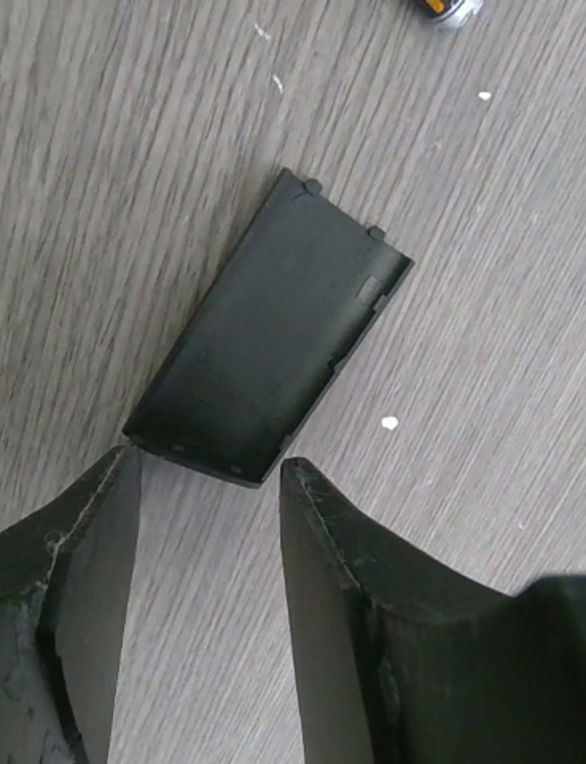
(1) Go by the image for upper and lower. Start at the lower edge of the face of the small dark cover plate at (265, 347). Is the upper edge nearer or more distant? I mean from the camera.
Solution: Nearer
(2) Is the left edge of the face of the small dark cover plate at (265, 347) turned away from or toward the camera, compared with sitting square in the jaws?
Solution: Toward the camera
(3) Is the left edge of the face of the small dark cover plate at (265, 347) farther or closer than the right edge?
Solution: Closer
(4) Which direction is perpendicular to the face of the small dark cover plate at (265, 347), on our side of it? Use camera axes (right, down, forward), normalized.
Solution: (0.44, 0.46, -0.77)
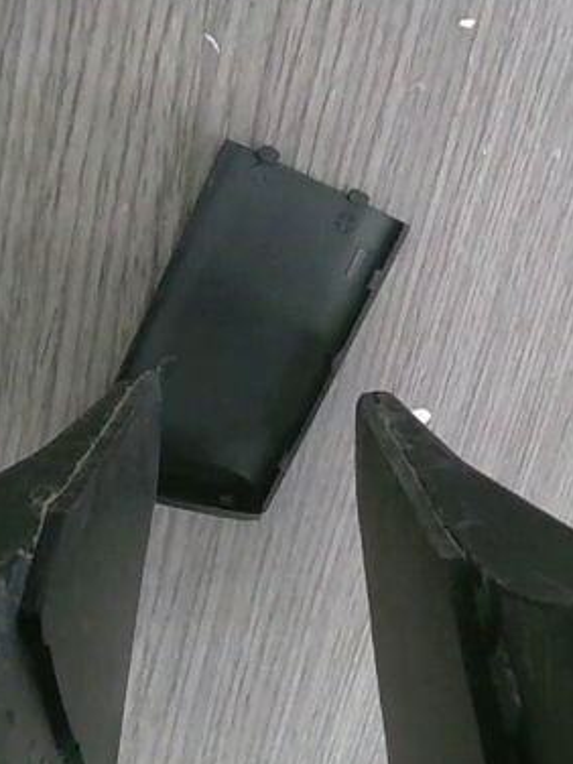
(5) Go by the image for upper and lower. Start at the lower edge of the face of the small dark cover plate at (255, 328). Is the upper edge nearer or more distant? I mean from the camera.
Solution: Nearer
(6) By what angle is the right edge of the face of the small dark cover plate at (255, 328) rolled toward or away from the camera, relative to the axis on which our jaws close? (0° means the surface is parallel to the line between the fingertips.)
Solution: Away from the camera by 22°
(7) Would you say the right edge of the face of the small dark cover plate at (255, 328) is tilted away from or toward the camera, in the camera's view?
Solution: Away from the camera
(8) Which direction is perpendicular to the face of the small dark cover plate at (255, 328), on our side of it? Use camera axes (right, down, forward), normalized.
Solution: (0.39, 0.44, -0.81)
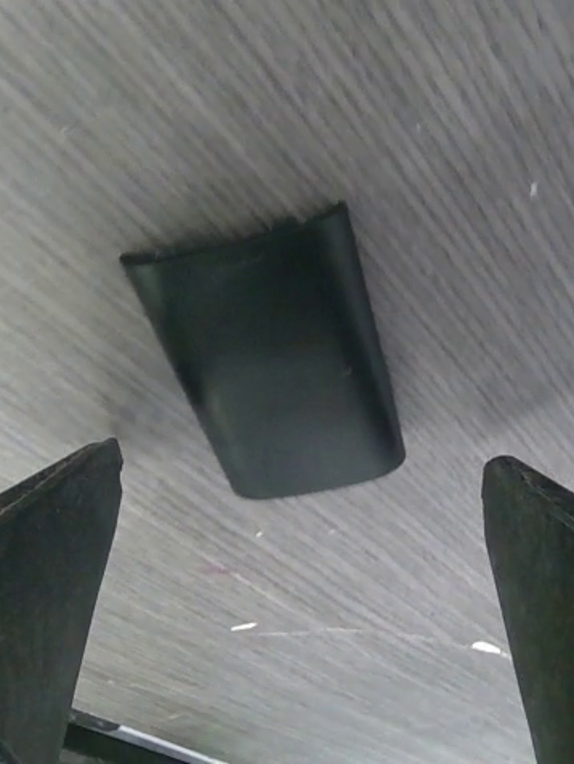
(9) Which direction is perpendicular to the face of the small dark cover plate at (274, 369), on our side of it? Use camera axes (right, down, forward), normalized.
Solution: (-0.01, 0.65, -0.76)
